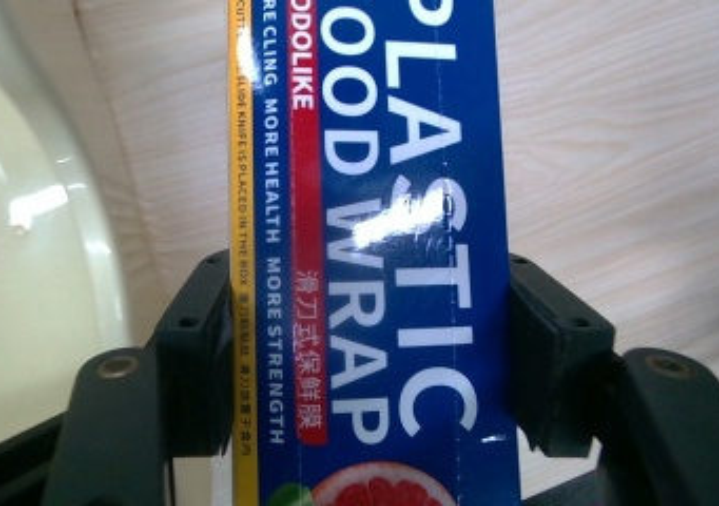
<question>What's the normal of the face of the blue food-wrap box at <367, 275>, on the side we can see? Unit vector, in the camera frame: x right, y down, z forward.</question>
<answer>(0.15, -0.13, -0.98)</answer>
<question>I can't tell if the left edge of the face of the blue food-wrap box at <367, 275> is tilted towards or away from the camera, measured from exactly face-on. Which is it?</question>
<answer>towards</answer>
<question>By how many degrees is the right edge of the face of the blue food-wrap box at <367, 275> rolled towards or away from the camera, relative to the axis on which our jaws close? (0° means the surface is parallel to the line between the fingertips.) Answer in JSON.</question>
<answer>{"direction": "away", "degrees": 3}</answer>
